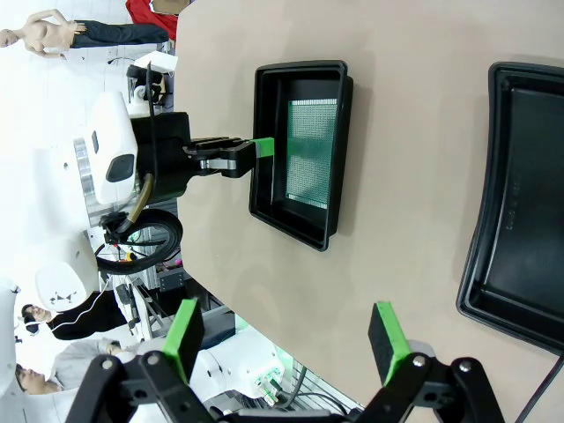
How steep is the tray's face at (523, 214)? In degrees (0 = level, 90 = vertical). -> 1°
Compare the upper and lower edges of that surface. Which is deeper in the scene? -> Lower
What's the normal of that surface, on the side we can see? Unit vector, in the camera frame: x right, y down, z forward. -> [-0.74, 0.16, -0.65]
